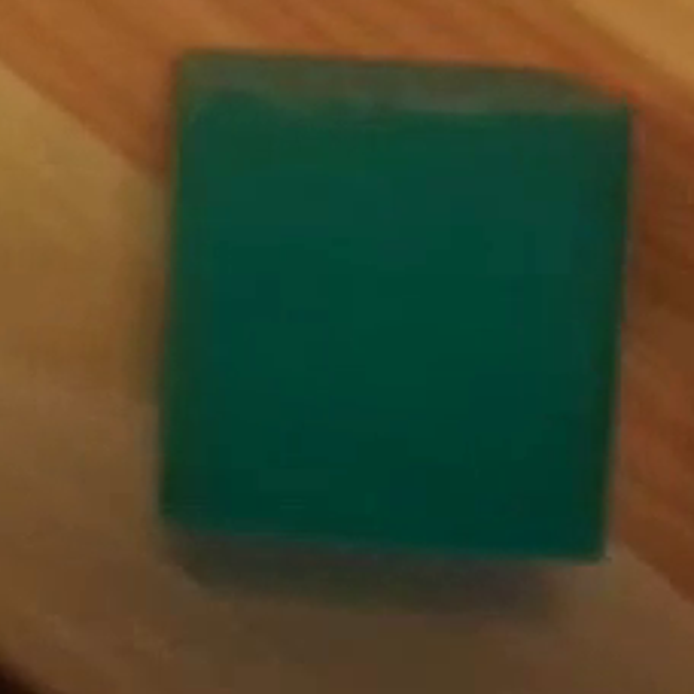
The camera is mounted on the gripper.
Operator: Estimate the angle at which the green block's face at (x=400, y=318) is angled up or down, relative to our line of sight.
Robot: down by 13 degrees
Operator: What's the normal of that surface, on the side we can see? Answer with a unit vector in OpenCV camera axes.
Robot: x=-0.01, y=0.23, z=-0.97
